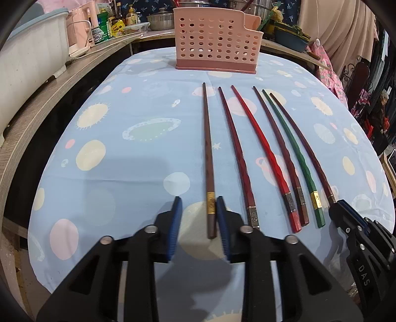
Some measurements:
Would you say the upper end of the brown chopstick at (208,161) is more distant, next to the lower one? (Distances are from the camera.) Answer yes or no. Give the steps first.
Ends: upper (203,82); lower (211,239)
Axis, lower to upper (right, down, forward): (0.00, -0.83, 0.56)
Result: yes
